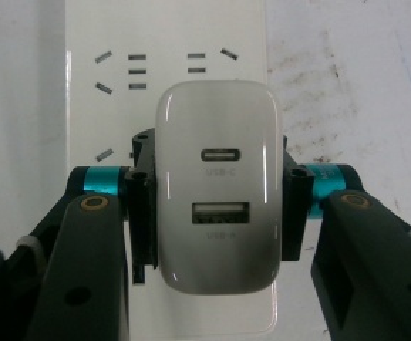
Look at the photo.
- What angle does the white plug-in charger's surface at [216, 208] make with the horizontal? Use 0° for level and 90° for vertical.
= 6°.
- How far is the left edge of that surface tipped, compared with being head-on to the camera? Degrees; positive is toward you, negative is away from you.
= 5
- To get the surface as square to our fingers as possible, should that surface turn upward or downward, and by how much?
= Turn it 15° down.
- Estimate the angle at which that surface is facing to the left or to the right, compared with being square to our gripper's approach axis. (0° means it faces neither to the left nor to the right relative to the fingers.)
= 2° left.
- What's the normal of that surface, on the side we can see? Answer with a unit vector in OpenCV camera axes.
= (0.05, 0.04, -1.00)
